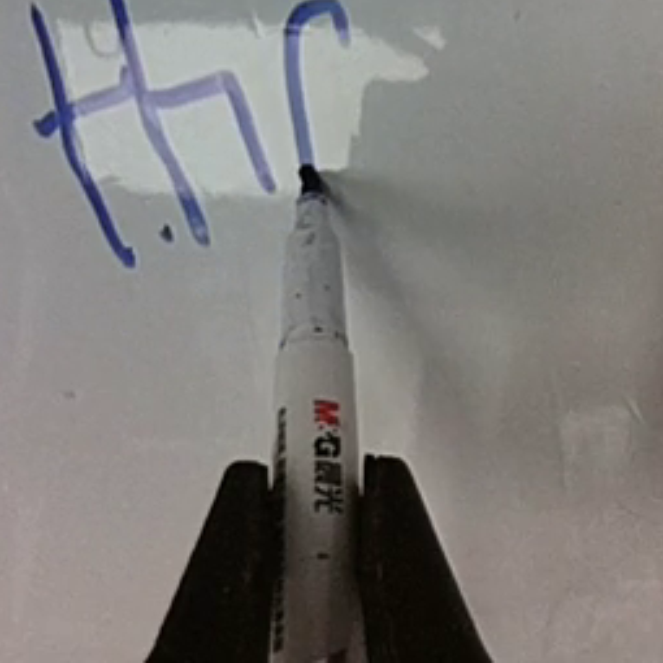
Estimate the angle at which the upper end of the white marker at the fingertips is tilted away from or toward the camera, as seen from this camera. 49 deg away from the camera.
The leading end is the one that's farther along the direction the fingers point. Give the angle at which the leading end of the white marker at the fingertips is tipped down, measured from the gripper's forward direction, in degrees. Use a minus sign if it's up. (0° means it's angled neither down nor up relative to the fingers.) 5
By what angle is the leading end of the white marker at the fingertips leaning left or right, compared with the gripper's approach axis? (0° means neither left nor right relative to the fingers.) 1 deg left.
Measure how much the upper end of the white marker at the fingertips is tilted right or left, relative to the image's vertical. 1 deg left.
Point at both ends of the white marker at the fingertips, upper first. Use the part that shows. (312, 167) and (318, 661)
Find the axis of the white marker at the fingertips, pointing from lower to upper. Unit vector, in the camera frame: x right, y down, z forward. [-0.02, -0.65, 0.76]
